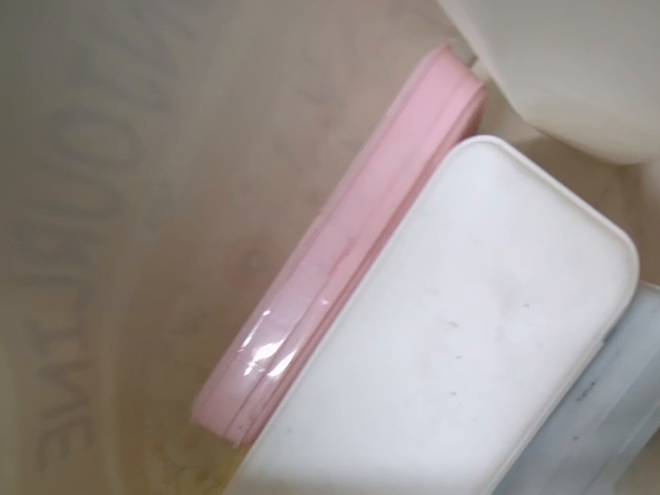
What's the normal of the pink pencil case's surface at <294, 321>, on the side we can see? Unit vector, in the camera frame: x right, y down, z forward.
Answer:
[-0.45, -0.12, -0.89]
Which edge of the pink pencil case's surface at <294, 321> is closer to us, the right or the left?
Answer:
Right
